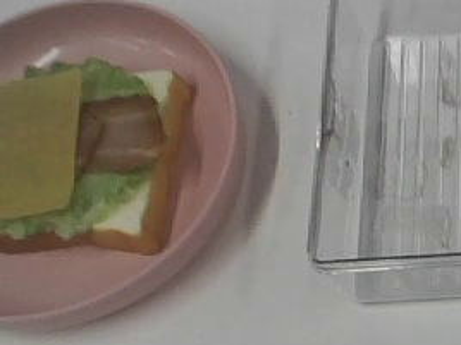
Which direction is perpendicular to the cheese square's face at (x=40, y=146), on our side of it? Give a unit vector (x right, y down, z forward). [-0.40, -0.53, -0.74]
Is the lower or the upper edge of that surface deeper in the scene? Upper
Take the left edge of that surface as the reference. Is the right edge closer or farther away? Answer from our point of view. Closer
